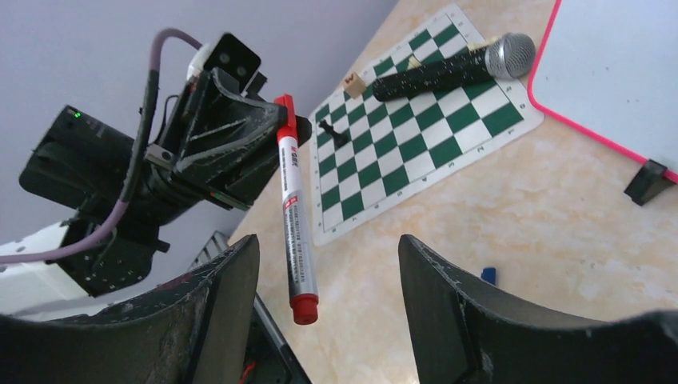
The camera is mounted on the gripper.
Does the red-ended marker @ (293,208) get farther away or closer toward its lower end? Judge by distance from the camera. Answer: Closer
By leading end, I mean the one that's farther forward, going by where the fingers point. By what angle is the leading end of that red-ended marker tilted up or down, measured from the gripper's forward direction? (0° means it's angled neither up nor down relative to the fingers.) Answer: Down by 3 degrees
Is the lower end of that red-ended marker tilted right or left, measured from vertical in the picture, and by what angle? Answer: Right by 6 degrees
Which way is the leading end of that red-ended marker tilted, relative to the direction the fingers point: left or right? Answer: Left
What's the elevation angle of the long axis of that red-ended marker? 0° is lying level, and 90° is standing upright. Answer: 1 degree
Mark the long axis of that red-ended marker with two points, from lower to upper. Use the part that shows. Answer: (305,324) and (282,94)
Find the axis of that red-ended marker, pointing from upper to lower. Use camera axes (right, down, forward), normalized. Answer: [0.16, 0.71, -0.68]
